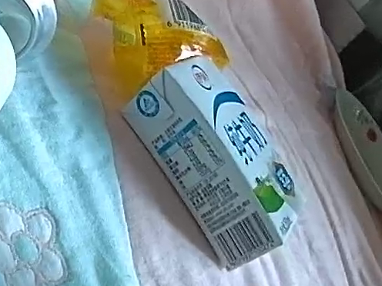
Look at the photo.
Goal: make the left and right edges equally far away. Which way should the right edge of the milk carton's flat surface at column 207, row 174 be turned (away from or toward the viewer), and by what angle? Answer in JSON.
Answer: {"turn": "away", "degrees": 23}
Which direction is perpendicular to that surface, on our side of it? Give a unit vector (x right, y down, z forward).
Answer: (-0.40, 0.24, -0.89)
